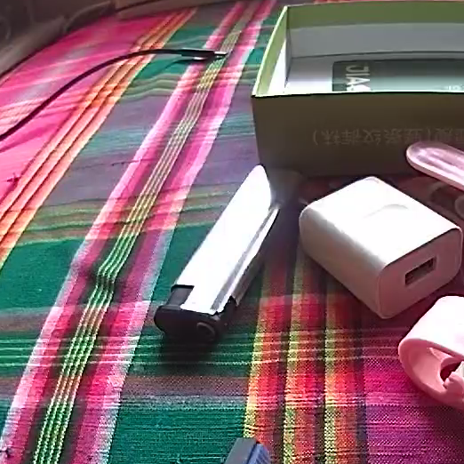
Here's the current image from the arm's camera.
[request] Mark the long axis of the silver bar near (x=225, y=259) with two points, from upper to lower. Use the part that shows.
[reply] (x=275, y=175) and (x=179, y=345)
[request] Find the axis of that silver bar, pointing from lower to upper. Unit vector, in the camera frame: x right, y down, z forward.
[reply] x=0.37, y=-0.62, z=0.69
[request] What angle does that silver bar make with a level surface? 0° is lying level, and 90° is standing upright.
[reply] 1 deg
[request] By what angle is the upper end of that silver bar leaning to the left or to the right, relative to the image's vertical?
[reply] 29 deg right
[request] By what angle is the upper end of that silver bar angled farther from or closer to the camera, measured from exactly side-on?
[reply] 42 deg farther
